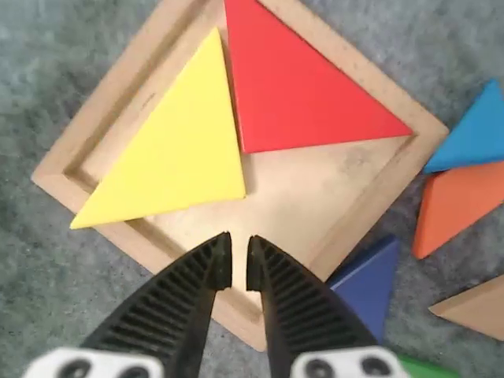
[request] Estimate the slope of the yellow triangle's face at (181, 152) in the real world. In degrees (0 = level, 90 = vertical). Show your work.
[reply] Normal (right, down, forward): (0.01, 0.13, -0.99)
Up: (0.00, 0.10, -0.99)
Result: 2 degrees
